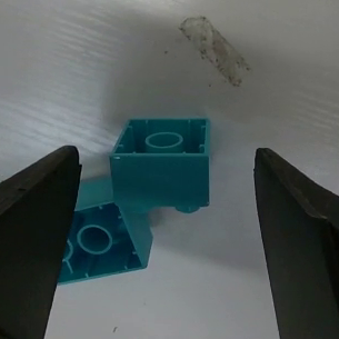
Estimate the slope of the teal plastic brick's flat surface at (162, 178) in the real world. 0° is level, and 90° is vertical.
3°
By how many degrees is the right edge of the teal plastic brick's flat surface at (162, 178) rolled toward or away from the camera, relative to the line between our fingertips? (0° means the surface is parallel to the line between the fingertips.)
Toward the camera by 4°
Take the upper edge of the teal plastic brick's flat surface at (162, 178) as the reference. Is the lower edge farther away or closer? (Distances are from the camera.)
Farther away
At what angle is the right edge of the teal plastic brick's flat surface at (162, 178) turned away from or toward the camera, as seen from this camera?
Toward the camera by 7°
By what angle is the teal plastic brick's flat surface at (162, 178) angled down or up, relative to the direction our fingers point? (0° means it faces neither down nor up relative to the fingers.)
Up by 33°
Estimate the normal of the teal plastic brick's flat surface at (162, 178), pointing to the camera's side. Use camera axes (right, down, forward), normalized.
(-0.10, 0.43, -0.90)
